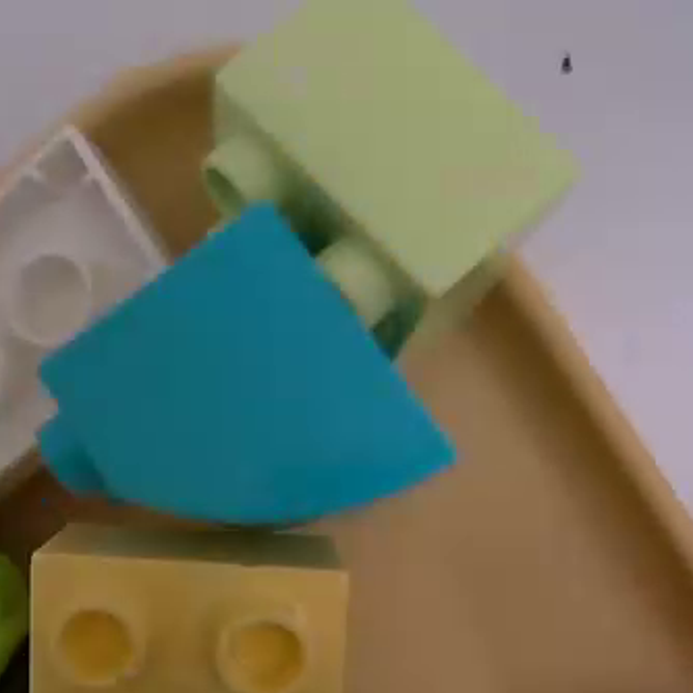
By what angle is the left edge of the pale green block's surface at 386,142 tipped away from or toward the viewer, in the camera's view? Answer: 0°
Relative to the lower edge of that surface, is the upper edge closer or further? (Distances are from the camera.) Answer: further
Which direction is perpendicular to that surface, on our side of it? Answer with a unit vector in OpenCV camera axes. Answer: [-0.04, -0.07, -1.00]
